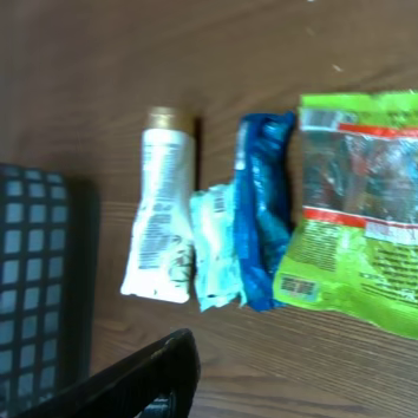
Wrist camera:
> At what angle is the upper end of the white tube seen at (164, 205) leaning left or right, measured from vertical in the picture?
Right by 4°
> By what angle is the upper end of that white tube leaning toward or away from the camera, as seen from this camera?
Toward by 2°
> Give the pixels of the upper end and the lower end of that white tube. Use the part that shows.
(171, 108) and (158, 303)
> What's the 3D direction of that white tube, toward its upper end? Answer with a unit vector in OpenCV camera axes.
(0.06, -1.00, -0.03)
